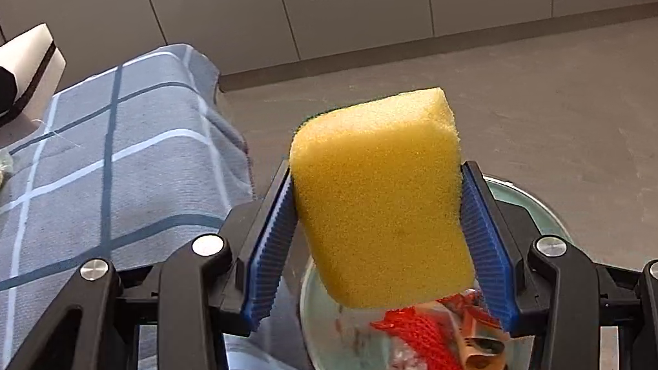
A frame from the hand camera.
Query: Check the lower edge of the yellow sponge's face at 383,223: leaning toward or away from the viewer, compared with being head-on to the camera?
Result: Away.
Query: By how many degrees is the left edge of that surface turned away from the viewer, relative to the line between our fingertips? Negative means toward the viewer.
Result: -1
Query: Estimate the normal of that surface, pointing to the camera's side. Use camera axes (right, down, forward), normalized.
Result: x=-0.10, y=0.44, z=-0.89
